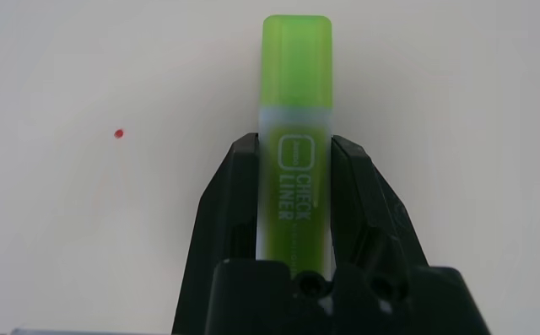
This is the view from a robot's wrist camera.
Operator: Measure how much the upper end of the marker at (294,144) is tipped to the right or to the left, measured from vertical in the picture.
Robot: 0°
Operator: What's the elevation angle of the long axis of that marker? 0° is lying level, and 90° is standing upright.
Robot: 7°
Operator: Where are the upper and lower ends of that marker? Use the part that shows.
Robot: (294,15) and (294,277)
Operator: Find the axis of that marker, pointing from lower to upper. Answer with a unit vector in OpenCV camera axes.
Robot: x=0.01, y=-1.00, z=0.00
